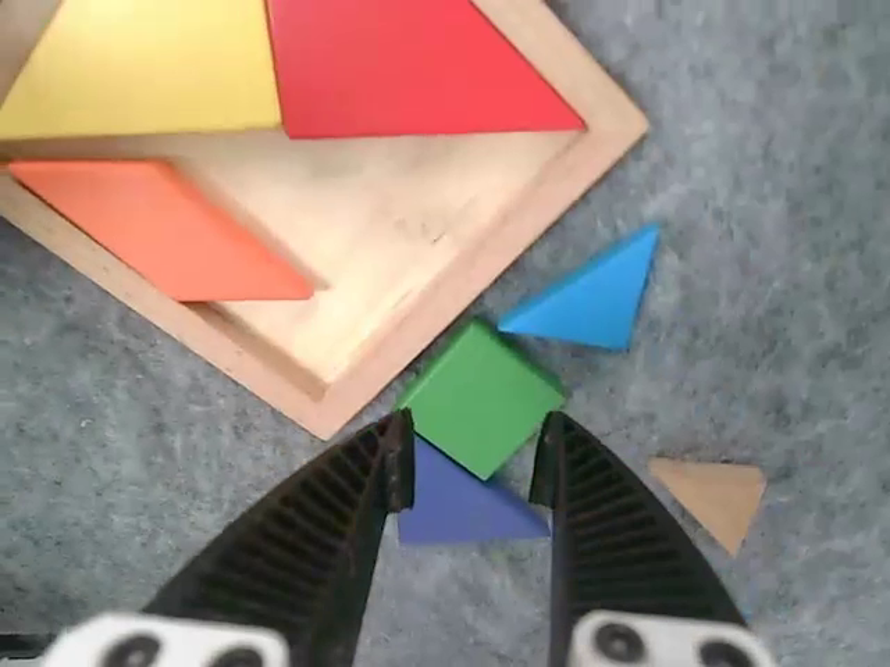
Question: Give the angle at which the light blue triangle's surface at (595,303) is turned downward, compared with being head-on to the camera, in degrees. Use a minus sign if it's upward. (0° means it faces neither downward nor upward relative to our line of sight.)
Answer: 20

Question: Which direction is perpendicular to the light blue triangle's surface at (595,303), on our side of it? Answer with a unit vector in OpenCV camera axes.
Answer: [-0.04, 0.38, -0.92]

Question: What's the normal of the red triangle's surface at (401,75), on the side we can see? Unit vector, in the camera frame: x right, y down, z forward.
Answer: [0.03, 0.41, -0.91]

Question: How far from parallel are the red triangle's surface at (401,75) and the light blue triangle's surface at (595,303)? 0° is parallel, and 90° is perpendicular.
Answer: 4°

